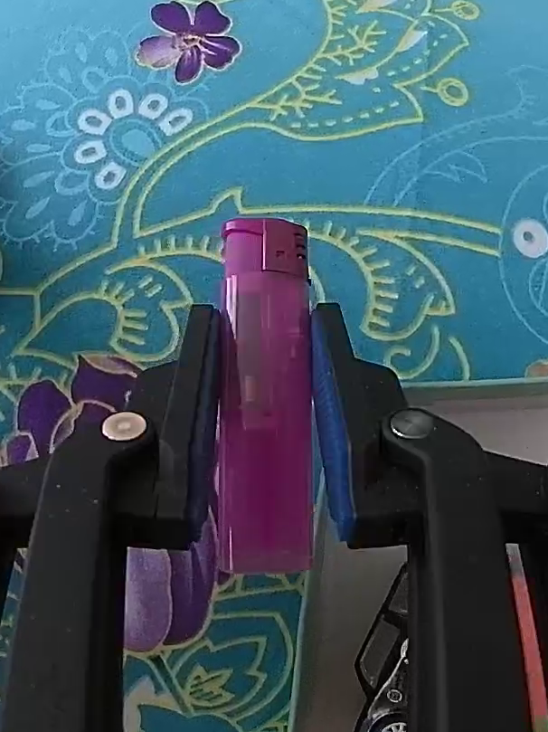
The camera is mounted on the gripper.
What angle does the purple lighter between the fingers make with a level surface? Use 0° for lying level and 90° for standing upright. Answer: 3 degrees
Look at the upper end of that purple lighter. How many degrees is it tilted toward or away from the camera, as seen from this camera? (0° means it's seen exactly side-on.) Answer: Away from the camera by 4 degrees
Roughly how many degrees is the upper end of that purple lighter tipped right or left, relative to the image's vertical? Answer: Right by 1 degree
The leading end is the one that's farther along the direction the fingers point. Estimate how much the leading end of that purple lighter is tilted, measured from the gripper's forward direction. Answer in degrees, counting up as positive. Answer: 49
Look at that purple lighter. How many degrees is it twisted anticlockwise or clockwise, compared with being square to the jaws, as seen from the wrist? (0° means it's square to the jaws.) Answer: Clockwise by 1 degree
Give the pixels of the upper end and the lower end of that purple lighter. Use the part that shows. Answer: (268, 218) and (261, 573)
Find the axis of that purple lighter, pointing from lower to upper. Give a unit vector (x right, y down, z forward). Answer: [0.01, -0.99, 0.12]
